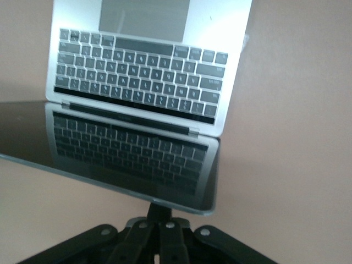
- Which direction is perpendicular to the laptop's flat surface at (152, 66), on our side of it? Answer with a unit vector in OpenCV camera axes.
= x=-0.20, y=0.10, z=-0.97
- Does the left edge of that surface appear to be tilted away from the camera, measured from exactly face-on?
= Yes.
